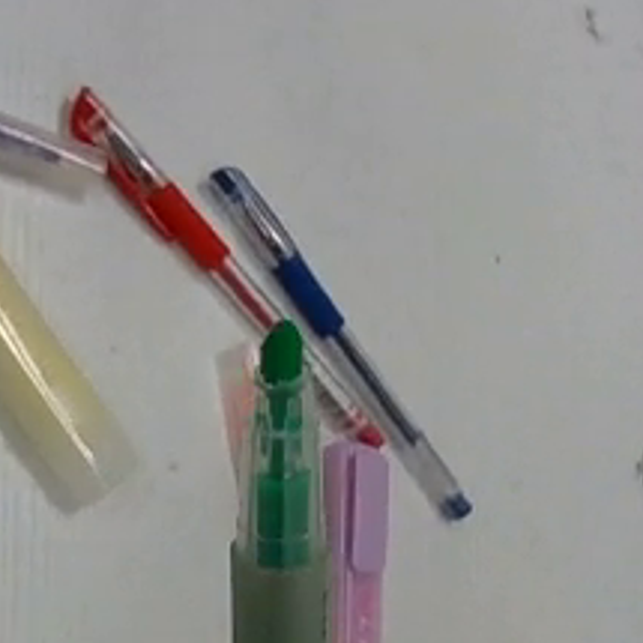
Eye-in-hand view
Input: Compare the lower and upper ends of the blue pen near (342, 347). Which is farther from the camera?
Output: Lower.
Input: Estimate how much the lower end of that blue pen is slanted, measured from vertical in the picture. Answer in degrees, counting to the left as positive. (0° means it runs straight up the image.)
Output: -34
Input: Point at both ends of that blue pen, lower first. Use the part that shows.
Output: (460, 520) and (220, 167)
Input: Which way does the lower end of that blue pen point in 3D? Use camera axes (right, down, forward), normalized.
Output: (0.56, 0.80, 0.23)
